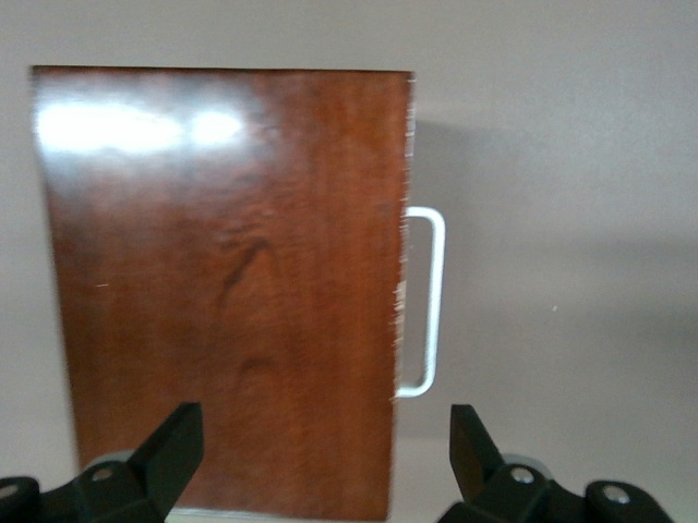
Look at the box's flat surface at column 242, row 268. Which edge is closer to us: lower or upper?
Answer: Upper
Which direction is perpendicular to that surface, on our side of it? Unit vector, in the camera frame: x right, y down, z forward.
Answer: [-0.06, 0.19, -0.98]
